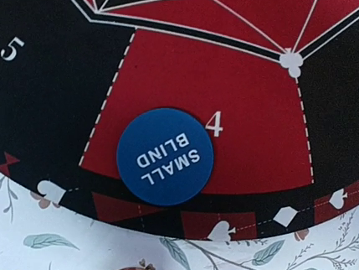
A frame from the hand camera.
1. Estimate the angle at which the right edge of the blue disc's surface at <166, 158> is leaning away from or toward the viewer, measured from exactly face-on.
7° away
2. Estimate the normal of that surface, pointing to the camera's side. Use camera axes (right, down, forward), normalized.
(0.17, 0.00, -0.98)
